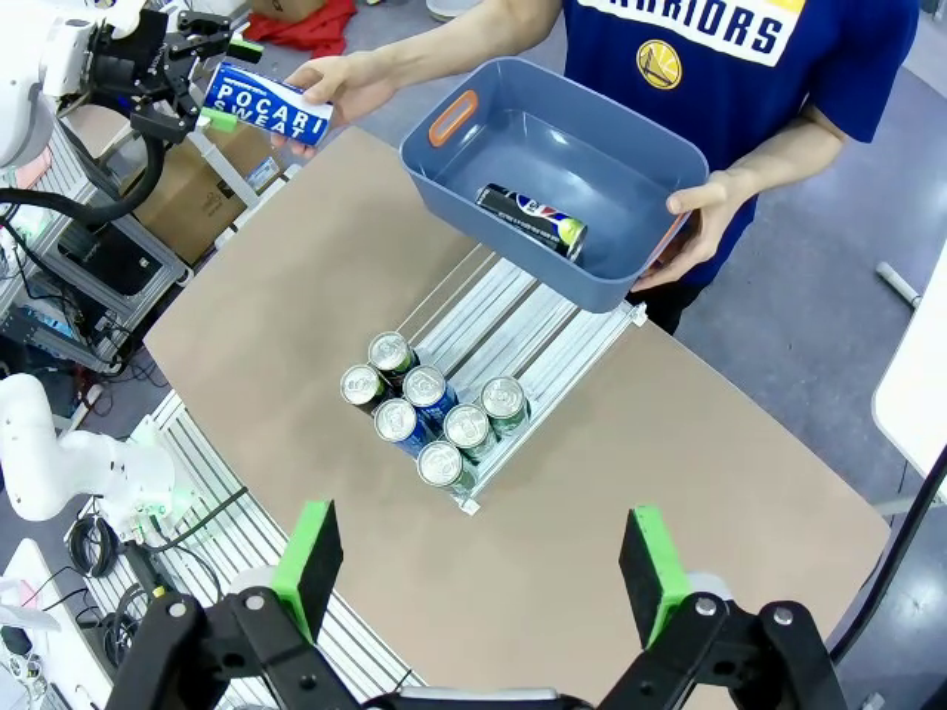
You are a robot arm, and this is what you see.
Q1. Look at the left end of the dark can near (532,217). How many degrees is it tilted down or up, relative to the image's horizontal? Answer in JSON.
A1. {"direction": "up", "degrees": 28}

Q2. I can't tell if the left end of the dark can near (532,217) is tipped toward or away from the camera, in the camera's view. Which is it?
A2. away

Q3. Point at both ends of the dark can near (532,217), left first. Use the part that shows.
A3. (480,190) and (583,245)

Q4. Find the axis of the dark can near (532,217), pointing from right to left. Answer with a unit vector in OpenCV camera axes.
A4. [-0.80, -0.52, 0.28]

